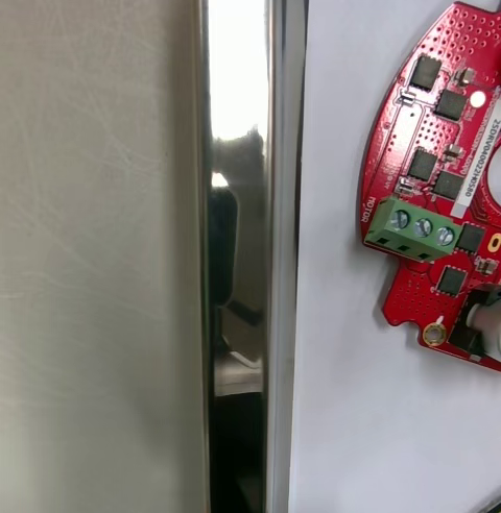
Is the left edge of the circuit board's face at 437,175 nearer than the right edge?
Yes.
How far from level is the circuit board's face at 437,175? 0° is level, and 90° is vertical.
2 deg.
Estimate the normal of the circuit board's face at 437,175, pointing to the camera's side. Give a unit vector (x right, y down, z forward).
x=0.11, y=0.08, z=-0.99
